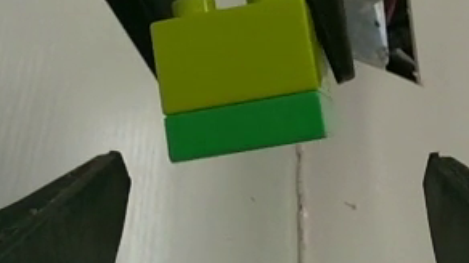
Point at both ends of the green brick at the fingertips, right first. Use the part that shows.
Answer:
(330, 112) and (167, 142)
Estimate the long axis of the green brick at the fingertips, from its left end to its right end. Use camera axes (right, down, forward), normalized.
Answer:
[0.96, -0.17, -0.21]
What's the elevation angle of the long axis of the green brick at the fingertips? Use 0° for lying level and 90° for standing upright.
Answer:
46 deg.
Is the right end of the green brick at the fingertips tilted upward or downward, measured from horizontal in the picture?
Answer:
Up.
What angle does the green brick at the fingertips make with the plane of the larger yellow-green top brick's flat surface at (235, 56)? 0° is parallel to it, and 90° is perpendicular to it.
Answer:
0 deg.
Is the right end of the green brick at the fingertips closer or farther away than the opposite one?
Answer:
Closer.
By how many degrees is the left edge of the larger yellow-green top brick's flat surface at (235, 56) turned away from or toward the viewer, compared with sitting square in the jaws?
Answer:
7 deg away.
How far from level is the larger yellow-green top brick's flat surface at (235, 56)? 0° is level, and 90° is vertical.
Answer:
49 deg.
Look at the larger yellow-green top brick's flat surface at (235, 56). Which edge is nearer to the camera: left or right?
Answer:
Right.
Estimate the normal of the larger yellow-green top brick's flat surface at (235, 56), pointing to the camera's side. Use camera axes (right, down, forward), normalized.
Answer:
[-0.22, -0.02, -0.98]
